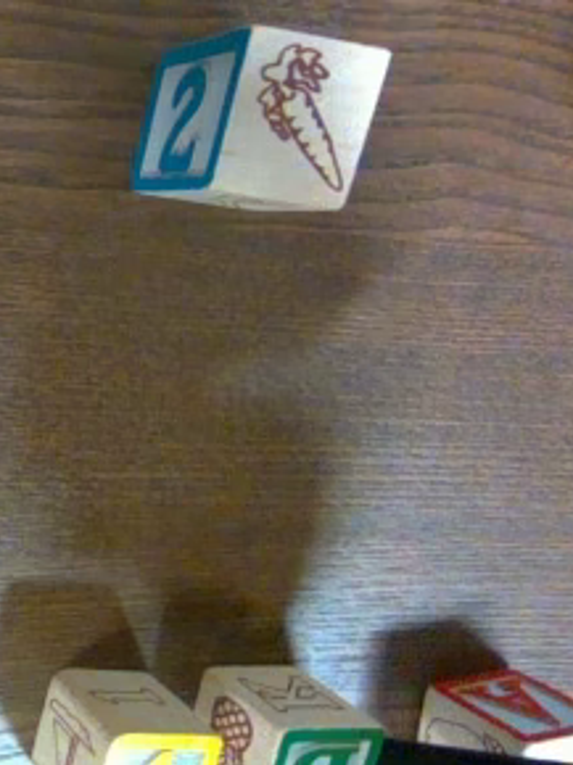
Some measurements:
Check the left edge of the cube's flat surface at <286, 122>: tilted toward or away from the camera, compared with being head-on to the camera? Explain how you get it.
Normal (right, down, forward): [0.60, 0.25, -0.76]
Result: Toward the camera
